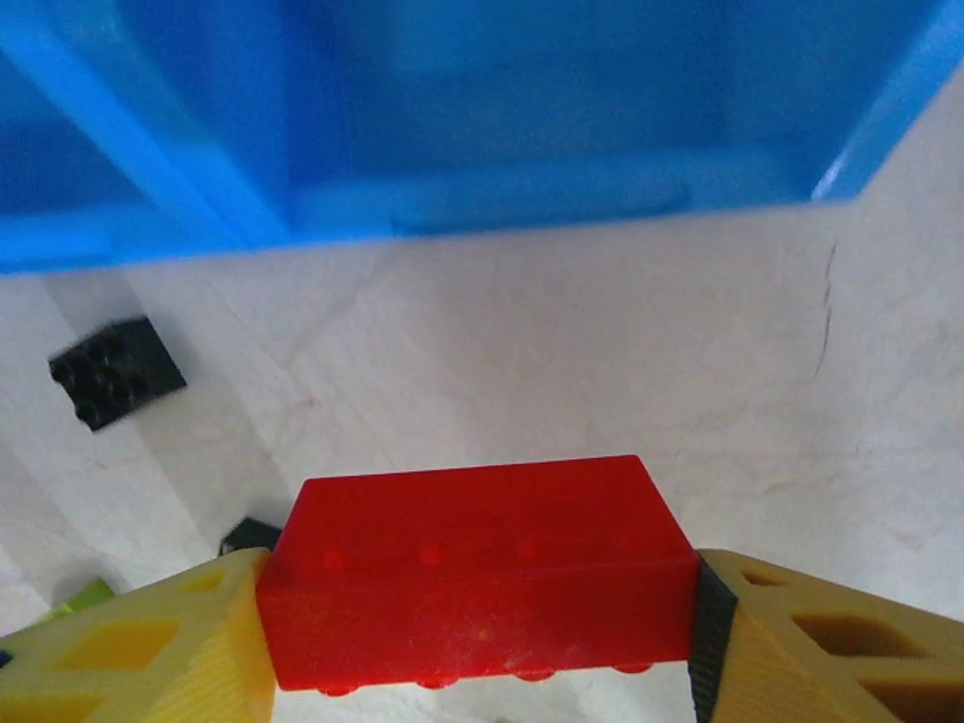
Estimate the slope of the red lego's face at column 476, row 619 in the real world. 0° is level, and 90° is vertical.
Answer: 9 deg
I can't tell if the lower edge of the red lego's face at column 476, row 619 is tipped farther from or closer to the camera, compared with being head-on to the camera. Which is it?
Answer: farther from the camera
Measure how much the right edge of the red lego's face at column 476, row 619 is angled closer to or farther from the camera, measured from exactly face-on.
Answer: farther from the camera by 4 deg
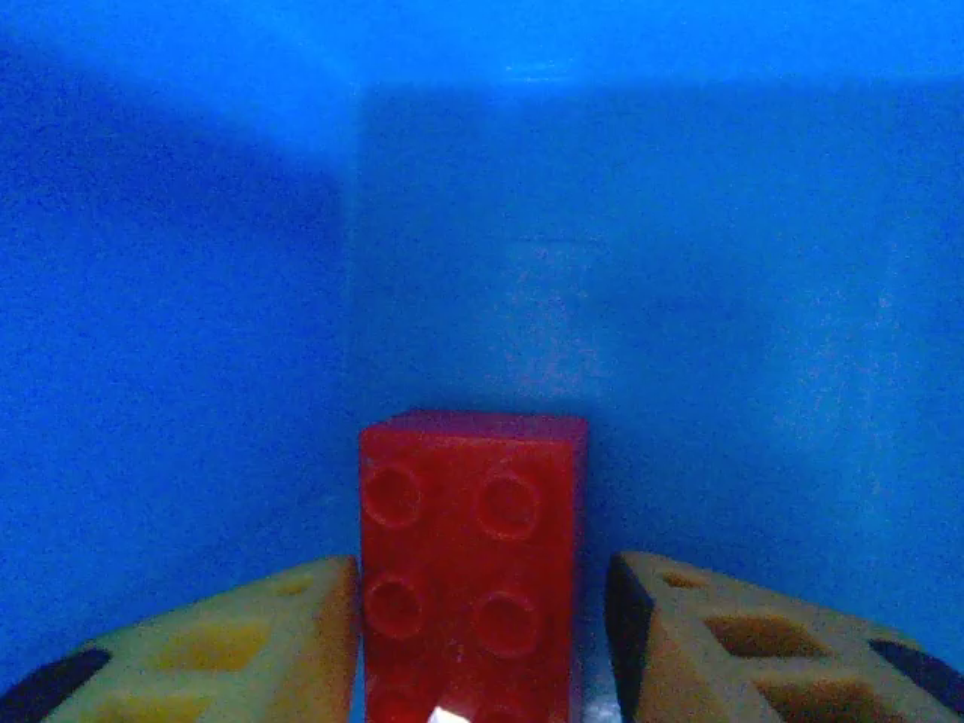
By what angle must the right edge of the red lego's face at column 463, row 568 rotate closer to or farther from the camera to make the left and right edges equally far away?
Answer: turn it farther from the camera by 16 deg
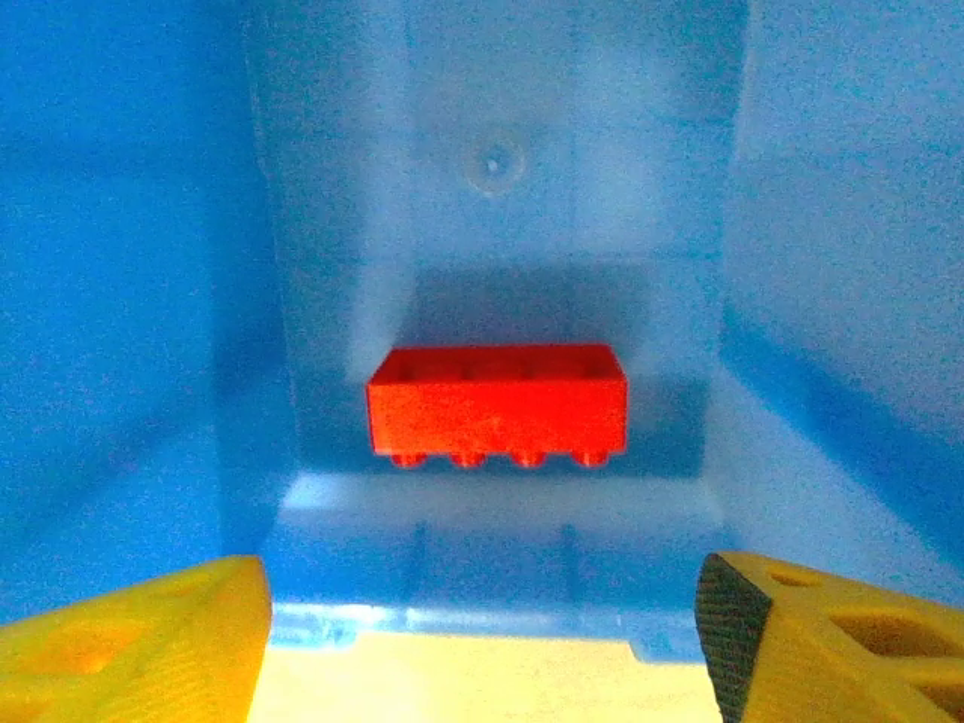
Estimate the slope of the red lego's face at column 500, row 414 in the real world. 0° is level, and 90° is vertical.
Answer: 4 deg
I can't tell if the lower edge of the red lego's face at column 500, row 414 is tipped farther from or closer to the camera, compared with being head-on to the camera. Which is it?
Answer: farther from the camera
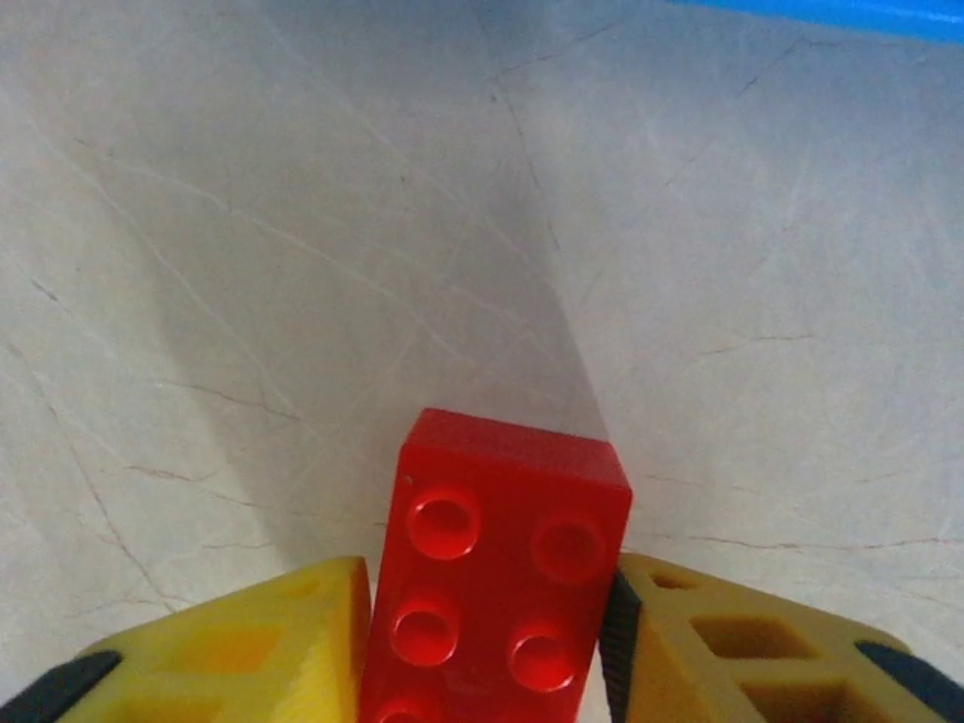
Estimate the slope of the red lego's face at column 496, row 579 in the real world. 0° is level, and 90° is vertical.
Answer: 5 deg
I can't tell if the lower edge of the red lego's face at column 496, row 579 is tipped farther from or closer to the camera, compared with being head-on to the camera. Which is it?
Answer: farther from the camera
